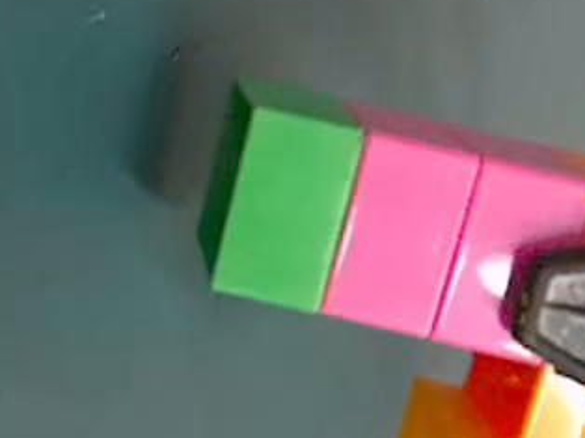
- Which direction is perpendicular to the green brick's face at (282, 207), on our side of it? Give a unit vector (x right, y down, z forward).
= x=0.21, y=0.24, z=-0.95
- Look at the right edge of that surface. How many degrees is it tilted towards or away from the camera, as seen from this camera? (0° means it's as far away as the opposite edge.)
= away by 12 degrees
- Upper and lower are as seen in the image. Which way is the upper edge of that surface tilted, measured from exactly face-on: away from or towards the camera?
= towards
